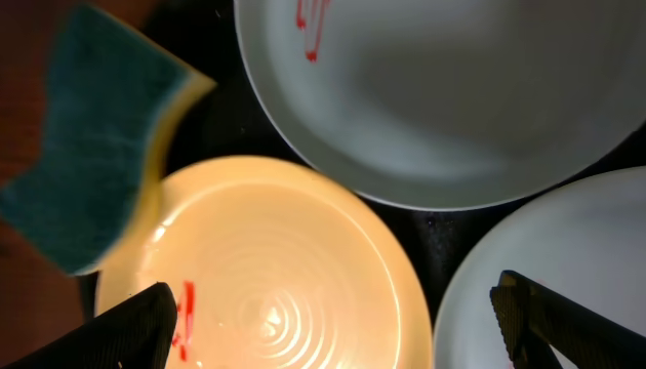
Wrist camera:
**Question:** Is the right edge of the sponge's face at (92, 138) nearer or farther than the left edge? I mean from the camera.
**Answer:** nearer

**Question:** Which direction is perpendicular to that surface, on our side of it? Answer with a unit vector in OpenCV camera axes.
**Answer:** x=-0.16, y=0.07, z=-0.98

